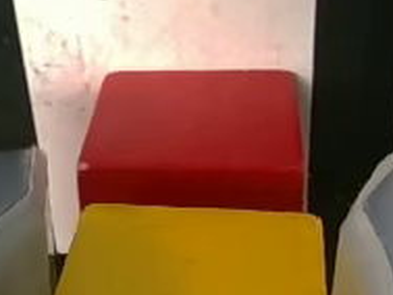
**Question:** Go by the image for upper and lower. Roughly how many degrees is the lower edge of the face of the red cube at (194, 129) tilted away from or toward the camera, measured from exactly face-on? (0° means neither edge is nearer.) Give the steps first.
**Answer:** Normal (right, down, forward): [-0.01, -0.86, -0.51]
Result: toward by 60°

